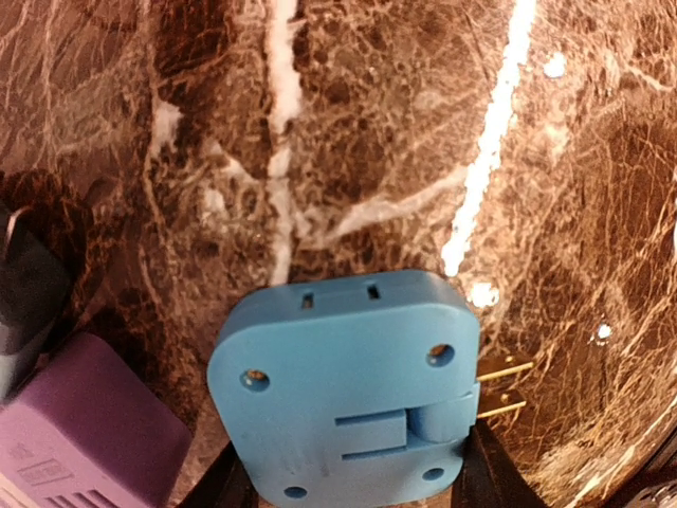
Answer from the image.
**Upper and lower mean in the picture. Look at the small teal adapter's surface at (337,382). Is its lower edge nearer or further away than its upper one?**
further away

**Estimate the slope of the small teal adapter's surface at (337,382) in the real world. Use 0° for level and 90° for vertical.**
3 degrees

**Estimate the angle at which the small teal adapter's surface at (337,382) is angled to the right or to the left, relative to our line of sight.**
right by 5 degrees

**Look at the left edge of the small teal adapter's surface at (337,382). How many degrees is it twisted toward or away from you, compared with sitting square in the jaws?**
toward by 3 degrees

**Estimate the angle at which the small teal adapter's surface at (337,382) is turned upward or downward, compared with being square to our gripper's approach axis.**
up by 4 degrees

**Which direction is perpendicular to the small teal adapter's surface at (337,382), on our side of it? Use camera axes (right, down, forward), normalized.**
x=0.07, y=0.33, z=-0.94

